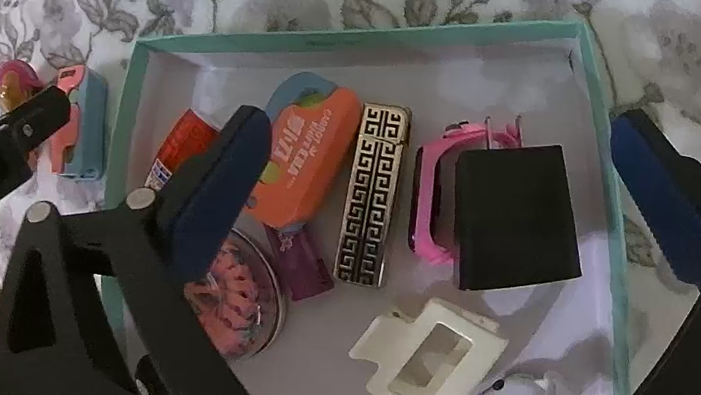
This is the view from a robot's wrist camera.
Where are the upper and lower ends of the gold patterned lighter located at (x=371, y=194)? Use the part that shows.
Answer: (x=389, y=105) and (x=355, y=283)
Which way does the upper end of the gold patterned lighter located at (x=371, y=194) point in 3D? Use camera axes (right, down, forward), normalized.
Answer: x=0.21, y=-0.98, z=0.01
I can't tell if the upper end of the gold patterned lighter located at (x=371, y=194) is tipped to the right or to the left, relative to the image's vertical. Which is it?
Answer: To the right.
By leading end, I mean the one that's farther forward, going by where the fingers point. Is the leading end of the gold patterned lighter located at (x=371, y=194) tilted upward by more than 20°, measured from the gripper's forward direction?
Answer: Yes.
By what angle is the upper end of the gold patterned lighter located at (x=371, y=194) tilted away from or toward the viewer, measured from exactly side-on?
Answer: 2° away from the viewer.
